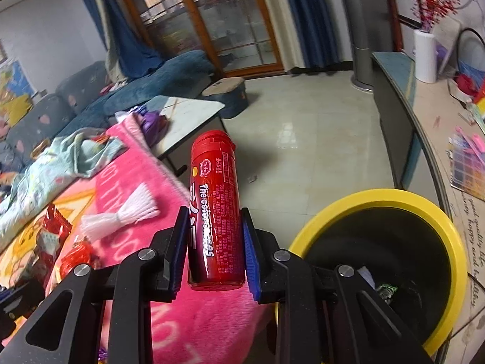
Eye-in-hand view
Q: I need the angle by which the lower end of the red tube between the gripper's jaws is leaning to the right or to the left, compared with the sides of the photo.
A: 3 degrees right
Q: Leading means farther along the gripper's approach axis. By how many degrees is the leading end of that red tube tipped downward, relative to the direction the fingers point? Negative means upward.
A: -38
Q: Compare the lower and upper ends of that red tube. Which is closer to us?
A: Lower
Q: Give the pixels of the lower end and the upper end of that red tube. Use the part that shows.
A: x=218, y=290 and x=209, y=130
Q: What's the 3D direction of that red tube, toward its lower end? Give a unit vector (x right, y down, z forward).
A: [0.13, 0.85, -0.50]
